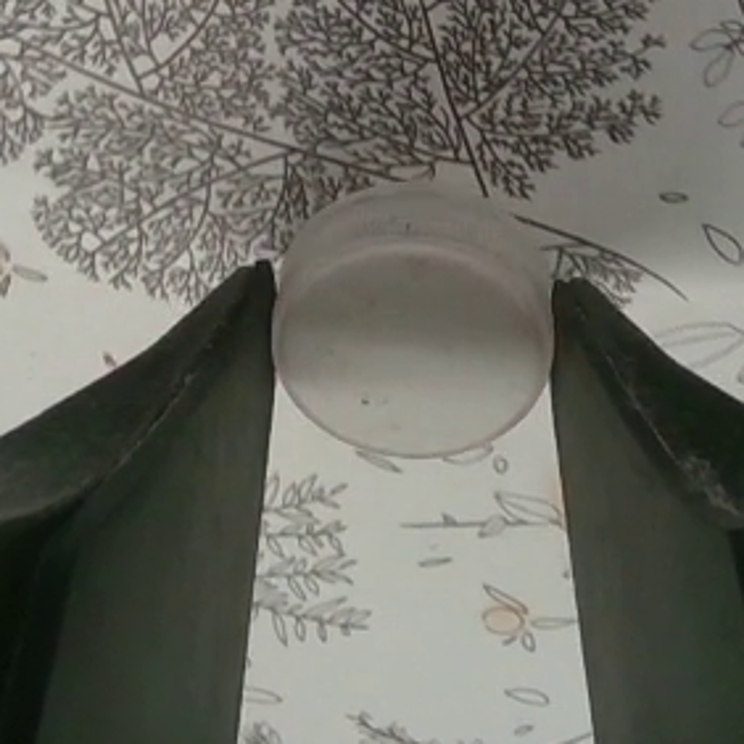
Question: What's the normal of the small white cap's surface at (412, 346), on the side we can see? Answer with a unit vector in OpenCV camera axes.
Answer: x=-0.09, y=0.59, z=-0.80

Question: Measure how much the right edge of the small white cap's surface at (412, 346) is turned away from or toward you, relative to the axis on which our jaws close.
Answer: toward me by 2 degrees

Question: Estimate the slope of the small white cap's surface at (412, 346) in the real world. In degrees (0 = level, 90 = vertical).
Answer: 5 degrees

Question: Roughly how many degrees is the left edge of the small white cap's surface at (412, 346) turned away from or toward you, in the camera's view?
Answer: away from me by 4 degrees

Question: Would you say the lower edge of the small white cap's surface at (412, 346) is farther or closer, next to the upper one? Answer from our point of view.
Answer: farther

